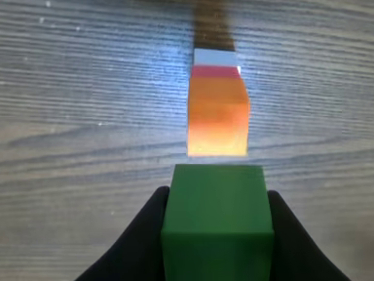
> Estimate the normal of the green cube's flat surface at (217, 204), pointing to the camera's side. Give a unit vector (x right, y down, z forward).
x=-0.03, y=-0.80, z=-0.60
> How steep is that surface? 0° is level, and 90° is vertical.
87 deg
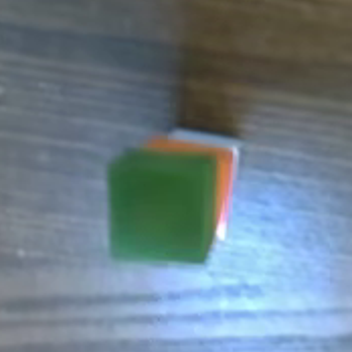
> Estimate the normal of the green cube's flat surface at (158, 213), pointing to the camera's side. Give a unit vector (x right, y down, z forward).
x=-0.14, y=0.13, z=-0.98
